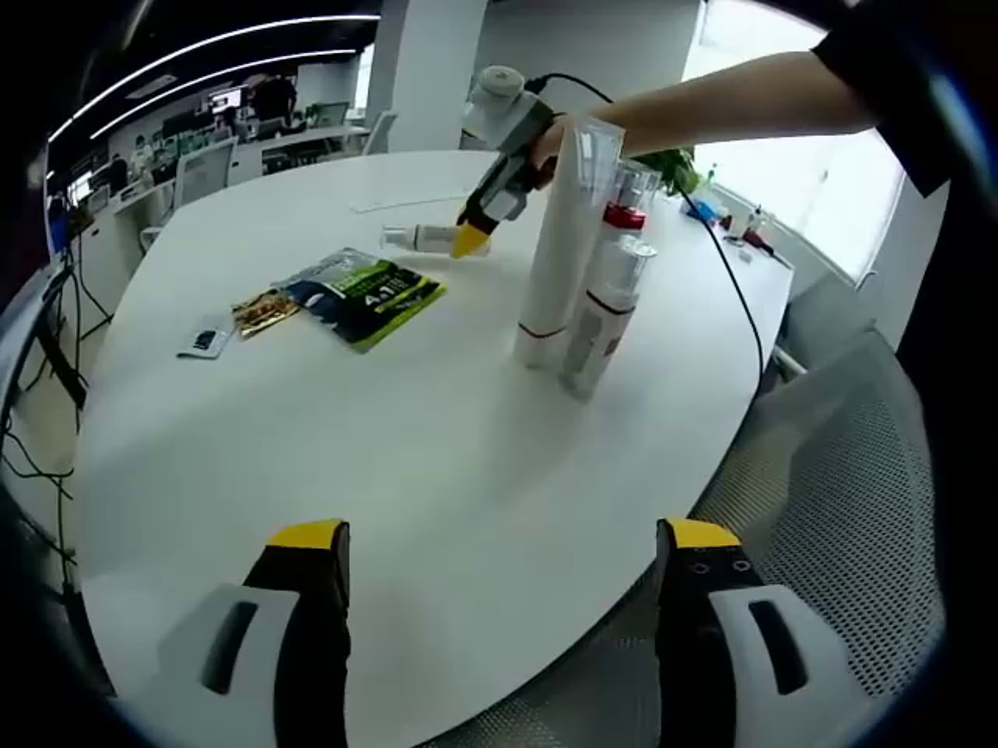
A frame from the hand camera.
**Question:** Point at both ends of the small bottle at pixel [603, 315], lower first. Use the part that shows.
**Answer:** [571, 393] and [631, 235]

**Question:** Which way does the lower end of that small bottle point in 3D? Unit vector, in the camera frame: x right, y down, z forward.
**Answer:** x=-0.15, y=0.74, z=0.66

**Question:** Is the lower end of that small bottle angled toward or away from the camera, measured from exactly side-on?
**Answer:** Away

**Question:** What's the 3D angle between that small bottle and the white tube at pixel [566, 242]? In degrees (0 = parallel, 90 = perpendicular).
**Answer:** 3 degrees

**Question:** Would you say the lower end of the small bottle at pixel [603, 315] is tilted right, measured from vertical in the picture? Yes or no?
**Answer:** No

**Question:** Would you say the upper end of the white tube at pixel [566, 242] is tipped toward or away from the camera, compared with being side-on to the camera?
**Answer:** Toward

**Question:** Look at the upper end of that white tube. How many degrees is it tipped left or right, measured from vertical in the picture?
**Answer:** 16 degrees right

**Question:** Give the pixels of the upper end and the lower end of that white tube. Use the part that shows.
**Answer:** [599, 120] and [529, 366]

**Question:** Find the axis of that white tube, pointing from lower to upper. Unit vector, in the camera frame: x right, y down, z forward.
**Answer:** x=0.16, y=-0.71, z=-0.69

